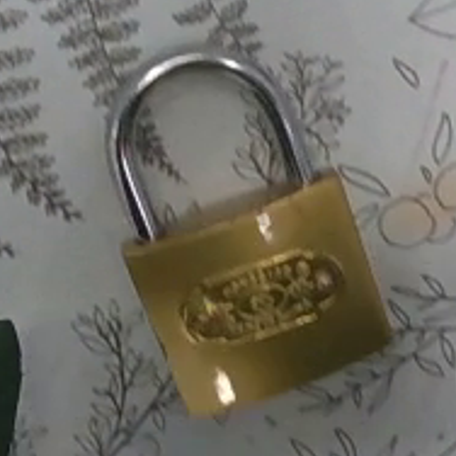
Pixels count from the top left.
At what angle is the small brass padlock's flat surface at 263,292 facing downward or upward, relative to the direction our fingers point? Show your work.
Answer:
Normal (right, down, forward): [0.01, 0.27, -0.96]
Fingers: [0.02, -0.76, 0.64]
Result: 34° up
